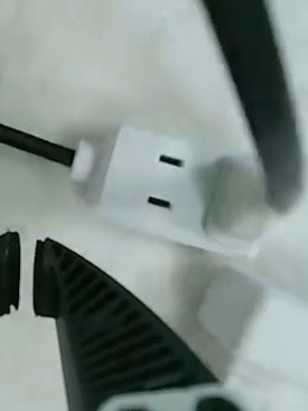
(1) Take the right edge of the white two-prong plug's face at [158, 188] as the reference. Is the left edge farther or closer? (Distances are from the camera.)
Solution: Closer.
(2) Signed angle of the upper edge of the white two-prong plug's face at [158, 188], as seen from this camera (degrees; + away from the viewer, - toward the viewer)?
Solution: 0
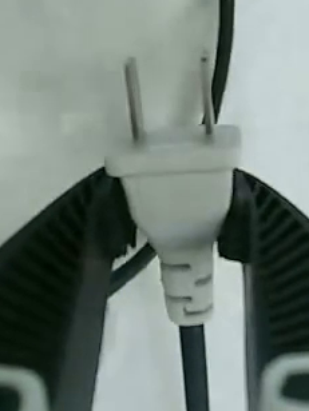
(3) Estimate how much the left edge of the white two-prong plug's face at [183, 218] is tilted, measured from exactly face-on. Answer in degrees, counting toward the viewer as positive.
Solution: -4
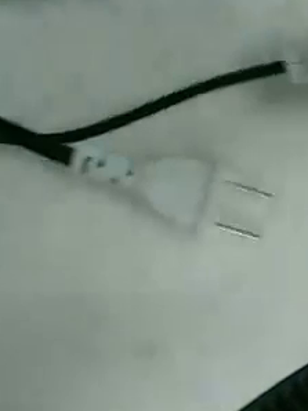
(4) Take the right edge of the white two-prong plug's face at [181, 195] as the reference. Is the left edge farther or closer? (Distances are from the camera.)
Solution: Farther.
